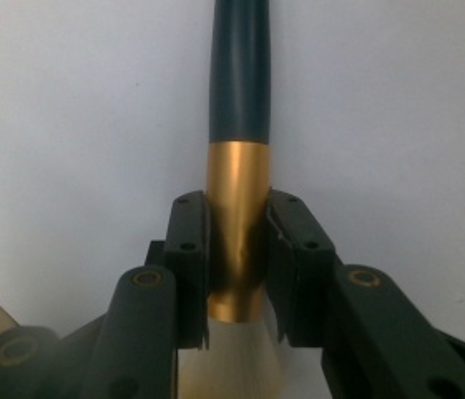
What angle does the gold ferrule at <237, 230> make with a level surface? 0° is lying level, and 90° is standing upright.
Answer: 3°
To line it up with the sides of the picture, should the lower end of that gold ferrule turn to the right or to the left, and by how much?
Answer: 0°
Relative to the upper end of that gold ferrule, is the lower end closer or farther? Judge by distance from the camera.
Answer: farther
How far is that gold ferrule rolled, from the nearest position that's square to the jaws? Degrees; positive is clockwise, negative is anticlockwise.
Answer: -1
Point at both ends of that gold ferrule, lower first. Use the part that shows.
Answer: <237, 321> and <237, 142>
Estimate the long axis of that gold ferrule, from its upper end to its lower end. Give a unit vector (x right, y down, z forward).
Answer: [0.00, 0.99, 0.12]
